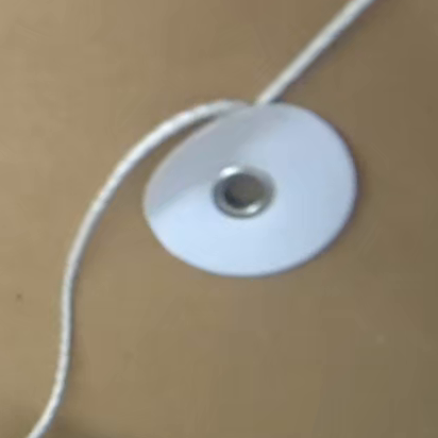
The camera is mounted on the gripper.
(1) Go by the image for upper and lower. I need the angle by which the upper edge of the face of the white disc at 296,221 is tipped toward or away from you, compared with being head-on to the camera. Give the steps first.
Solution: Normal (right, down, forward): x=0.02, y=0.49, z=-0.87
Result: Toward by 29 deg
